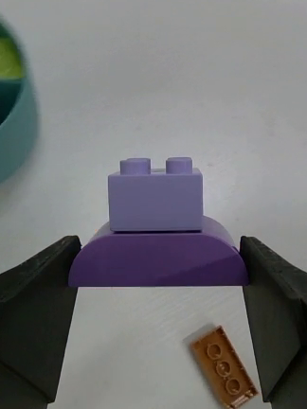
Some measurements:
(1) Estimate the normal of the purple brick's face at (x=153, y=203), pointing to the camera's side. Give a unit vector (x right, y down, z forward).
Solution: [-0.01, 0.18, -0.98]
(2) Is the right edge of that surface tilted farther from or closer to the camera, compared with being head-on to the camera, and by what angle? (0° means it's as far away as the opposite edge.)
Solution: 0 deg
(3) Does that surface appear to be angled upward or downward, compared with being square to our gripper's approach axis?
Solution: upward
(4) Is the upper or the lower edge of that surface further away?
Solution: the lower edge
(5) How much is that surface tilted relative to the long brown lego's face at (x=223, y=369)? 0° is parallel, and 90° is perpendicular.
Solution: 30 deg
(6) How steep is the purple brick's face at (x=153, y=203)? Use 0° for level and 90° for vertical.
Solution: 30 deg
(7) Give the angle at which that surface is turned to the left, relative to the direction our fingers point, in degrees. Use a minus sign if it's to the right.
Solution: -4
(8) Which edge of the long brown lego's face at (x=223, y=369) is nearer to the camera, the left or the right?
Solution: the left edge
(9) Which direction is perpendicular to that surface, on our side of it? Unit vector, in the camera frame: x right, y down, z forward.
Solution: [0.07, -0.33, -0.94]
